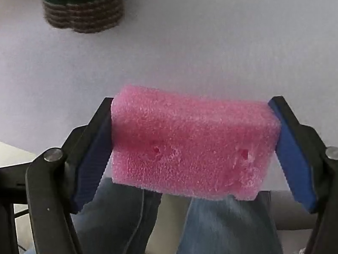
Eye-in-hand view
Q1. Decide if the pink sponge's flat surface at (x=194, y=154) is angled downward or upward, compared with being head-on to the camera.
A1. Down

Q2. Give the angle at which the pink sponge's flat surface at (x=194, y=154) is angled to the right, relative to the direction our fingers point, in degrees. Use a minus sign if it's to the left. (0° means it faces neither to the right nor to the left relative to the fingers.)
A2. -2

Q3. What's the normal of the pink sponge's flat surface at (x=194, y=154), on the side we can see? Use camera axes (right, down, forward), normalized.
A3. [-0.12, 0.45, -0.88]

